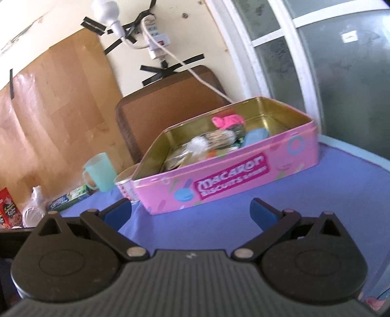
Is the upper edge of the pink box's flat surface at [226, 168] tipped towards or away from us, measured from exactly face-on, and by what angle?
Towards by 30 degrees.
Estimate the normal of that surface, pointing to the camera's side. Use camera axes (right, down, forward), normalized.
(-0.04, 0.44, -0.90)
